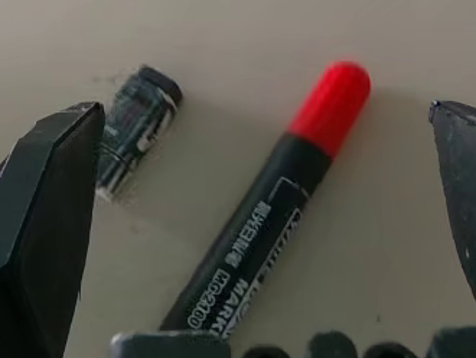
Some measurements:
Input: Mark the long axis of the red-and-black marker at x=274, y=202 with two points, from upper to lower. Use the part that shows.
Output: x=358, y=66 and x=185, y=346
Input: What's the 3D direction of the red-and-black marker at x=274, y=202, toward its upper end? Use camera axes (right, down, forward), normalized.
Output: x=0.54, y=-0.81, z=0.24
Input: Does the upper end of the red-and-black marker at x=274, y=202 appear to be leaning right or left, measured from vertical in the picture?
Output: right
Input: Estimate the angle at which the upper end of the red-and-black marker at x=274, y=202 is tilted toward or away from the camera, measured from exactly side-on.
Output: away by 15 deg
